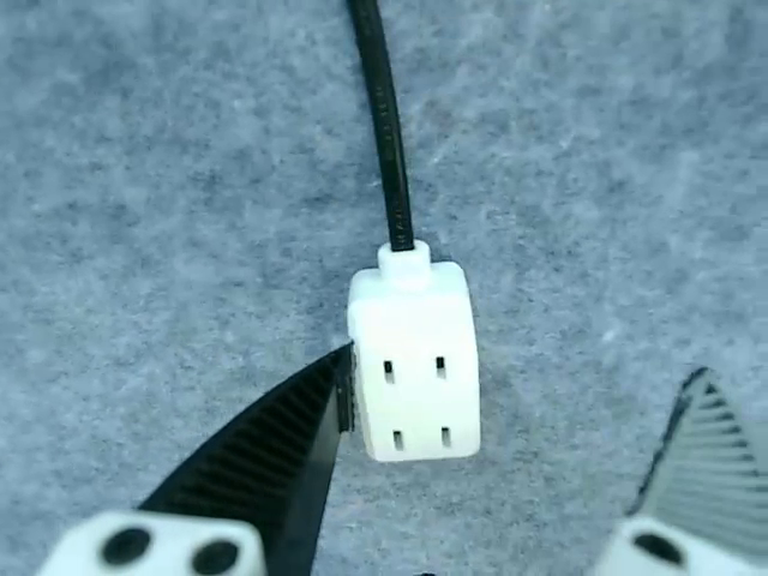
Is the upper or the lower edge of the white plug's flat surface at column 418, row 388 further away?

the lower edge

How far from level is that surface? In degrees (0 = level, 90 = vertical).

8 degrees

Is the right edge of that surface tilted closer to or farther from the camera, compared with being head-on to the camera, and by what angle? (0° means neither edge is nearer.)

farther from the camera by 3 degrees

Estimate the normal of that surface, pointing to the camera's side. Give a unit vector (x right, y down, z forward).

(-0.01, 0.42, -0.91)

